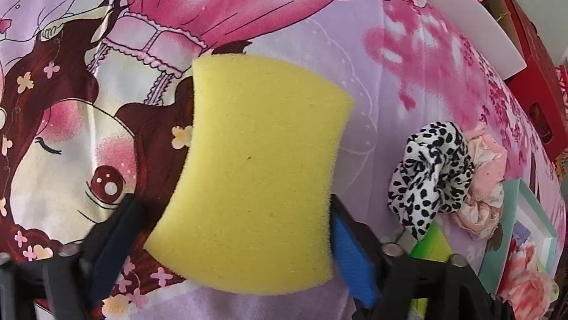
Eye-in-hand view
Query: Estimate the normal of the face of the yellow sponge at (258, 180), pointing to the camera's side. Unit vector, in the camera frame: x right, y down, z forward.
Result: x=0.30, y=-0.13, z=-0.95
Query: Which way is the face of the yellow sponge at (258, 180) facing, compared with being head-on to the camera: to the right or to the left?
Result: To the right.
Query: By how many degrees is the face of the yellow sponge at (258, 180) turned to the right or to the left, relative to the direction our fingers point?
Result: To the right by 5°.
